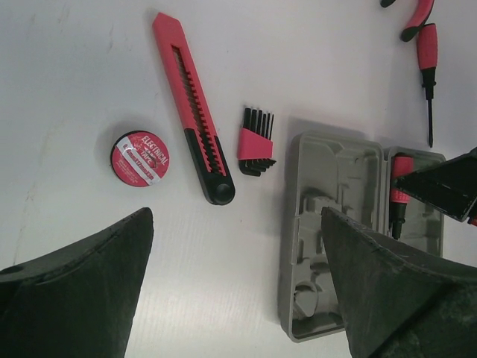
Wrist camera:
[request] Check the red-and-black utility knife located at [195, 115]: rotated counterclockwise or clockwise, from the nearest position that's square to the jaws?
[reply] CCW.
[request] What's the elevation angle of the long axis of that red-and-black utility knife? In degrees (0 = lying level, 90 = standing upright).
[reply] 3°.
